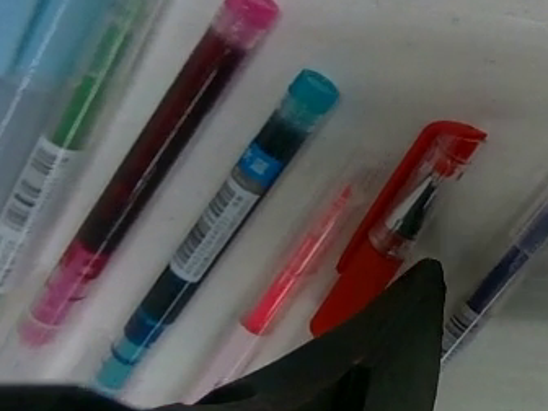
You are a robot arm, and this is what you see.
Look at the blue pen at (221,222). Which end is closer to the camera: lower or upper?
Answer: upper
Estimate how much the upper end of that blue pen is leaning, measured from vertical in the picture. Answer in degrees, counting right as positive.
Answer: 35
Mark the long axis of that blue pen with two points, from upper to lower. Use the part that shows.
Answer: (324,76) and (102,391)
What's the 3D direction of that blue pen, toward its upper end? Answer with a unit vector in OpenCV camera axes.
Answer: (0.48, -0.69, -0.54)
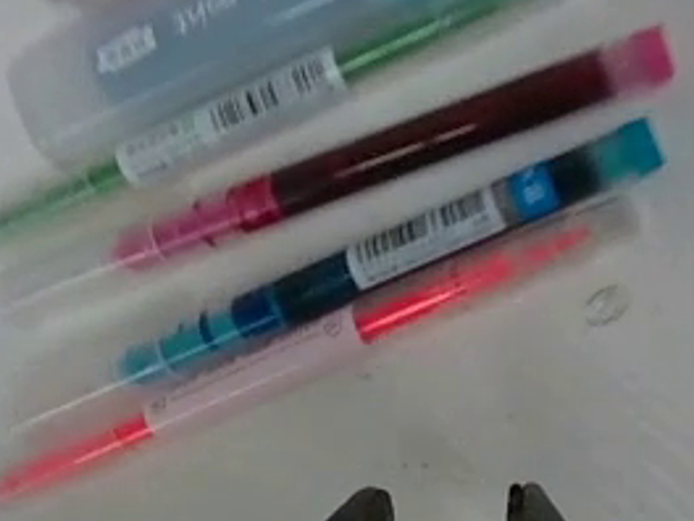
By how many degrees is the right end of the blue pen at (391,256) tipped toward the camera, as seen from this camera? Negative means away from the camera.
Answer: 18
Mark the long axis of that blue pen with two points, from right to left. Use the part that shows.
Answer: (657,139) and (120,376)
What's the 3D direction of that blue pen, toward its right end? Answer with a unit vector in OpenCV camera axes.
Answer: (0.86, -0.39, -0.33)
